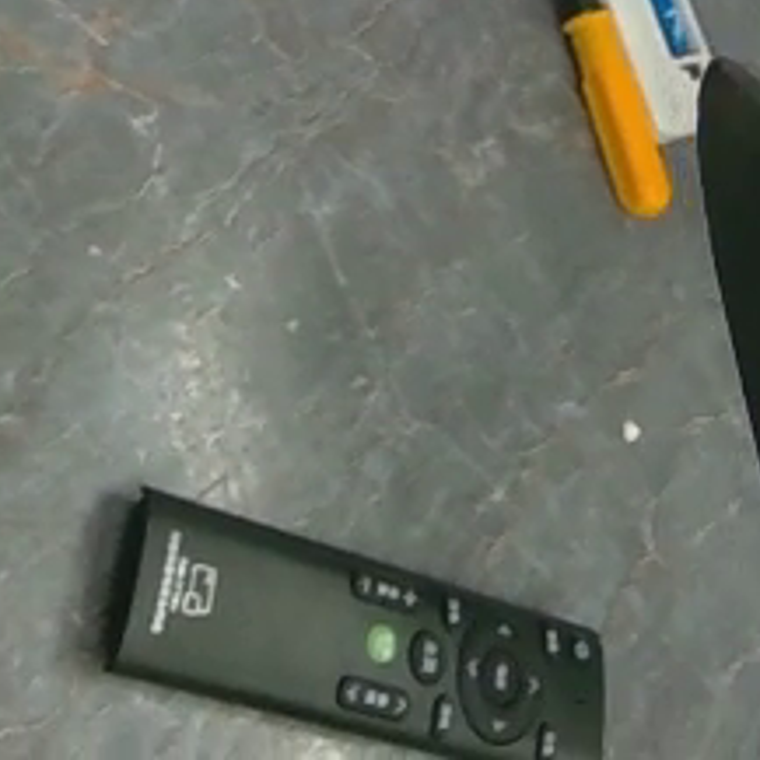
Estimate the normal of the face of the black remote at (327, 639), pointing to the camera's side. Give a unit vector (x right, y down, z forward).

[0.63, -0.17, -0.76]

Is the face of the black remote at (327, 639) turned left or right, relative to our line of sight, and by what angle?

Right by 37 deg

